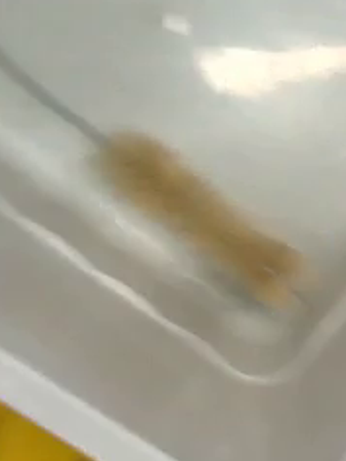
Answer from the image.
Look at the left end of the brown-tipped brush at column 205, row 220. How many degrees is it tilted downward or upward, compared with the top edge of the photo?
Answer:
38 degrees upward.
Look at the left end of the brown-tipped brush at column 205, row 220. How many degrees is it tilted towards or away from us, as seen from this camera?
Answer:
2 degrees towards us.
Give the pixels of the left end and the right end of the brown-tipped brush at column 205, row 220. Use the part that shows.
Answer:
column 105, row 140 and column 297, row 292
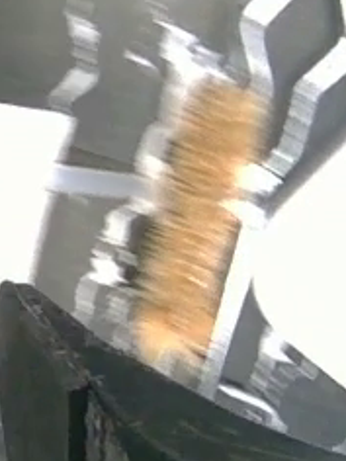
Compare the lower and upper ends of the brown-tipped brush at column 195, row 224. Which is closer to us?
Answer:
The upper end.
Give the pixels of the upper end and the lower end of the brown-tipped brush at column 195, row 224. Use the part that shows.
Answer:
column 230, row 80 and column 161, row 366
